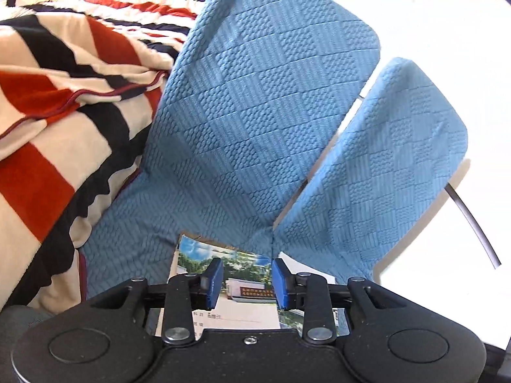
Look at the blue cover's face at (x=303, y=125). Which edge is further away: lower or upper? lower
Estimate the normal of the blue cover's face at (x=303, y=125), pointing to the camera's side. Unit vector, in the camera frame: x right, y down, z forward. (-0.05, 0.47, -0.88)
